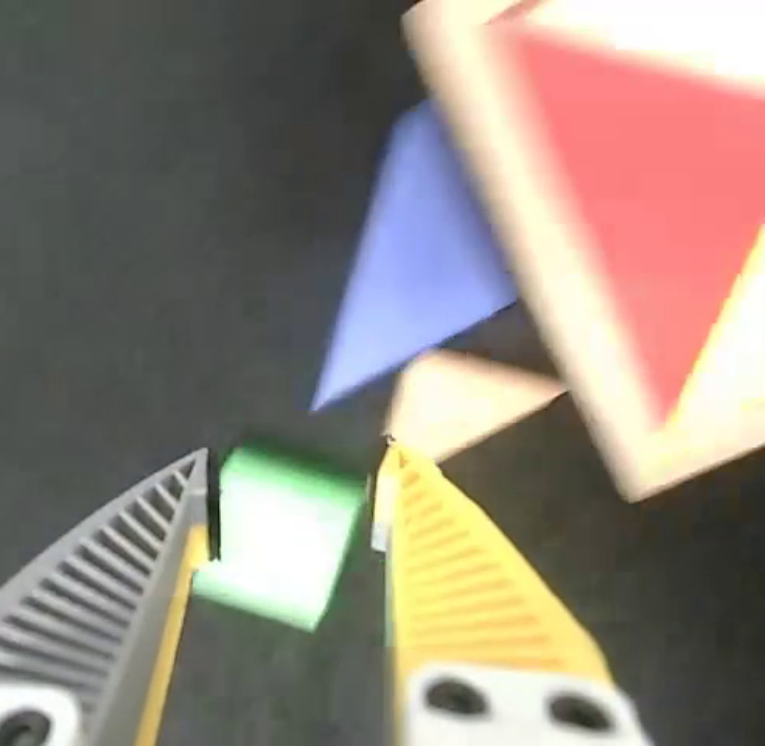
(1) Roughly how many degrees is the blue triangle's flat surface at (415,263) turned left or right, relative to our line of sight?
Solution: right by 6°
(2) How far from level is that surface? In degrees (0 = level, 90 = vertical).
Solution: 1°
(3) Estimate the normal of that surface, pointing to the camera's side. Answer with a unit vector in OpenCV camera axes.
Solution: [0.06, 0.28, -0.96]
